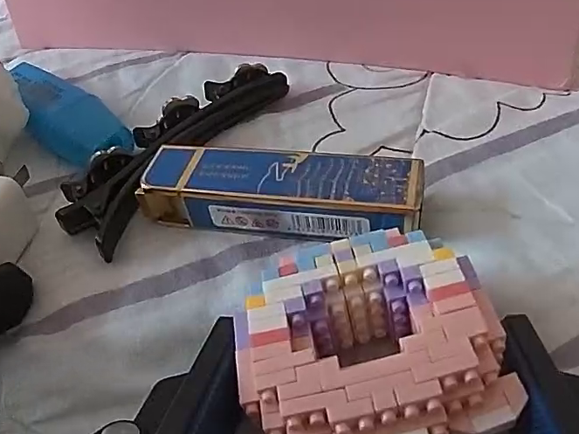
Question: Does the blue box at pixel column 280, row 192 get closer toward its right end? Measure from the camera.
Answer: Yes.

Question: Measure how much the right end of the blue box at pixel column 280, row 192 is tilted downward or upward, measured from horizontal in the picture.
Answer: 3 degrees down.

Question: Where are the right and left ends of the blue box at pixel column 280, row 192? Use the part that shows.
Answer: column 423, row 201 and column 137, row 184

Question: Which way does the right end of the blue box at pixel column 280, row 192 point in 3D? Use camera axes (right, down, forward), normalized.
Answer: [0.96, 0.06, -0.27]

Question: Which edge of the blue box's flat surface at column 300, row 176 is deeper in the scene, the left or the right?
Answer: Left.

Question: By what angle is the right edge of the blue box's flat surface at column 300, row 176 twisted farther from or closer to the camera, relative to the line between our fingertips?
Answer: 3 degrees closer.

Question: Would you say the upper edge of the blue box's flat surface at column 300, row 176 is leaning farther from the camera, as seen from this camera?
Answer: Yes.

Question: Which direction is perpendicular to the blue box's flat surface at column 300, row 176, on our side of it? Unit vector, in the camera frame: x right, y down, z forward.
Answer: [-0.15, -0.66, -0.74]

